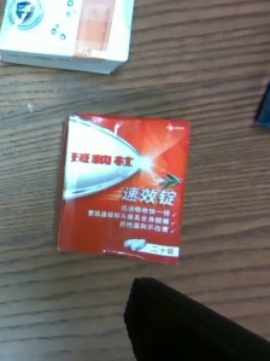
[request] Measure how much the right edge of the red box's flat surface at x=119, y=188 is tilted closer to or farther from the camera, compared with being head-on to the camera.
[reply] 12° farther
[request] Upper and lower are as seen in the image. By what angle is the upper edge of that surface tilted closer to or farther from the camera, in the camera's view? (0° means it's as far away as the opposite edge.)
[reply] 6° closer
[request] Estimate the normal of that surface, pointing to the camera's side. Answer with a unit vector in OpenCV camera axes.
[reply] x=0.24, y=0.08, z=-0.97
